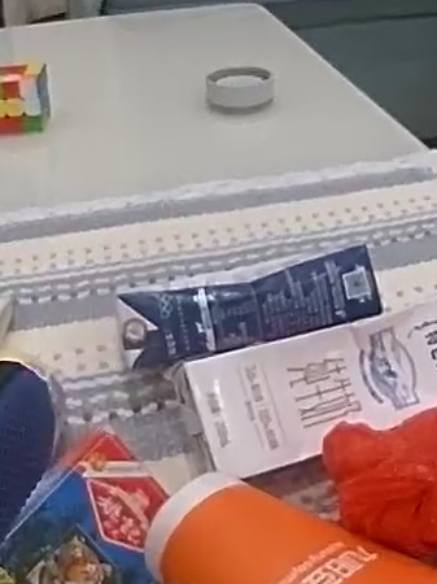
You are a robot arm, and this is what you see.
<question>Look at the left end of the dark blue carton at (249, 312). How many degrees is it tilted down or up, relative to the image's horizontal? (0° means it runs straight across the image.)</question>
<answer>13 deg down.</answer>
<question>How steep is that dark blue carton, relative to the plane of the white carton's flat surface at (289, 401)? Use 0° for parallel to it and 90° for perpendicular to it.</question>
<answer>14 deg.</answer>
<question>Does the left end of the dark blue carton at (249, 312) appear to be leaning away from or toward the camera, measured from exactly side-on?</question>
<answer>Toward.</answer>
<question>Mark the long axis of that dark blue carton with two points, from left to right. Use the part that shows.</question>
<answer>(120, 341) and (377, 281)</answer>
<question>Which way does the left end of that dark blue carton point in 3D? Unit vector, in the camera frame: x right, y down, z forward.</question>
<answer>x=-0.97, y=0.23, z=-0.12</answer>
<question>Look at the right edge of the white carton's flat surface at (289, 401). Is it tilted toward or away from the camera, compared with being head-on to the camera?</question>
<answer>Away.</answer>
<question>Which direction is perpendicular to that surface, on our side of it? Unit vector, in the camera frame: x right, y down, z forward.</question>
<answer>x=0.30, y=-0.24, z=-0.92</answer>
